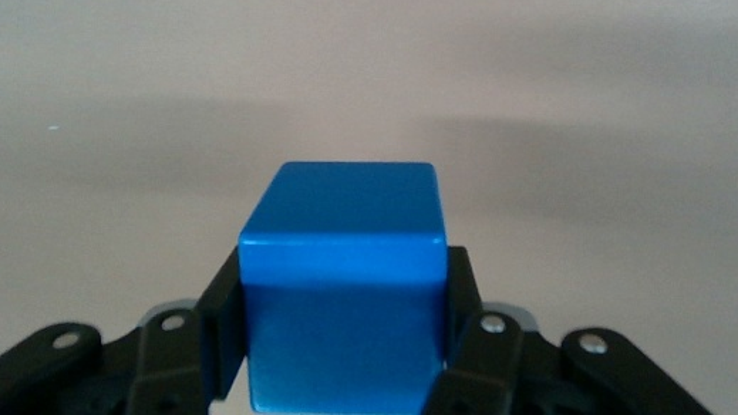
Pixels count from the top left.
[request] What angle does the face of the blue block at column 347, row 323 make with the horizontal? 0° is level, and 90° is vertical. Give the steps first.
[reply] Normal (right, down, forward): x=-0.02, y=0.38, z=-0.92
Up: x=-0.07, y=0.42, z=-0.90
Result: 4 degrees.
